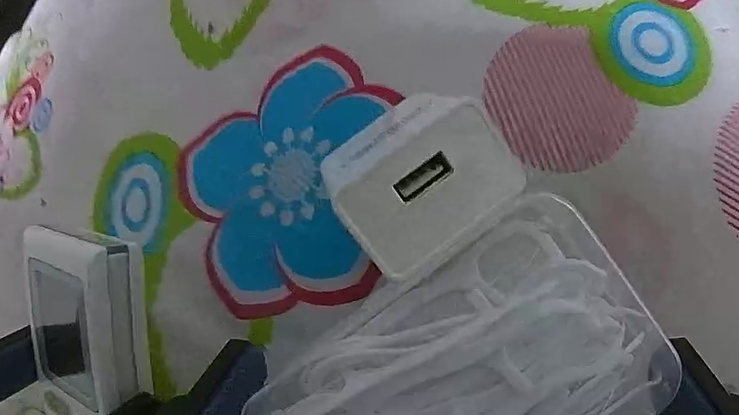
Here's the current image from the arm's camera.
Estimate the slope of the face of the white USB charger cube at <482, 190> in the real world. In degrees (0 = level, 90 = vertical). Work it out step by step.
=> Normal (right, down, forward): x=0.10, y=0.10, z=-0.99
Up: x=-0.20, y=-0.22, z=-0.95
Result: 26 degrees
